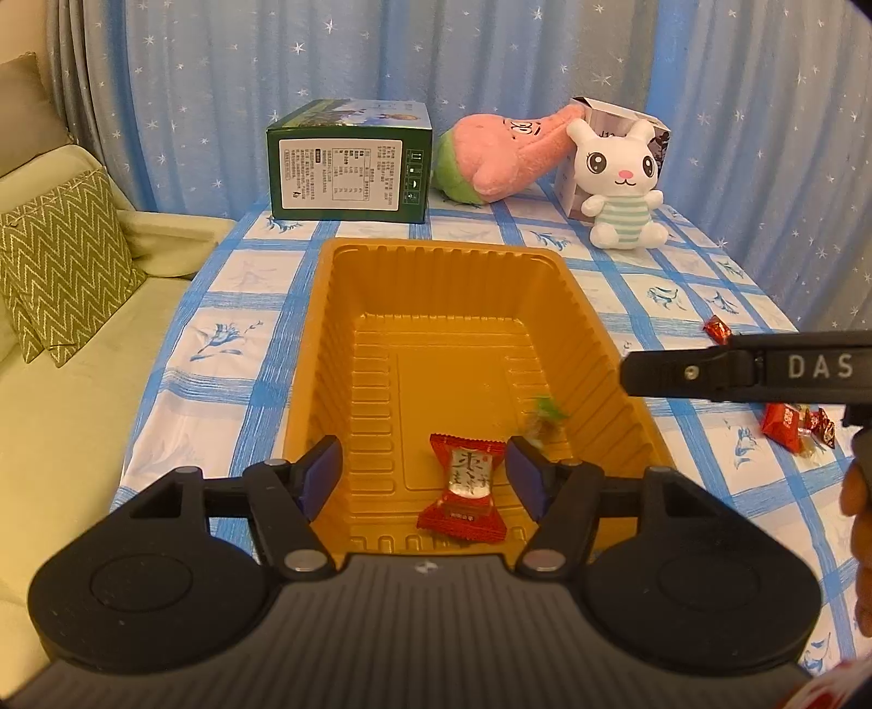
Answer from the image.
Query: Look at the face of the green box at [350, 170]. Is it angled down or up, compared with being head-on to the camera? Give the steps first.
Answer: Normal (right, down, forward): [0.06, 0.66, -0.75]
Result: down
